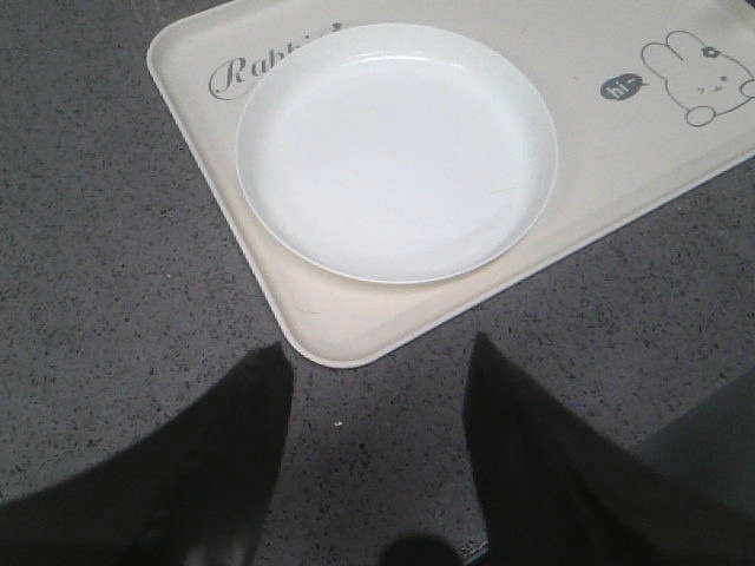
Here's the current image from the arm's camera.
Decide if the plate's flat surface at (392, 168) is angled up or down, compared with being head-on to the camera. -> up
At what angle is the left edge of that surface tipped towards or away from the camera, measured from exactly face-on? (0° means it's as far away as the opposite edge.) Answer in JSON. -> {"direction": "towards", "degrees": 1}
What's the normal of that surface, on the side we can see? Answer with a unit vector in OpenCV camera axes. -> [-0.01, -0.41, -0.91]
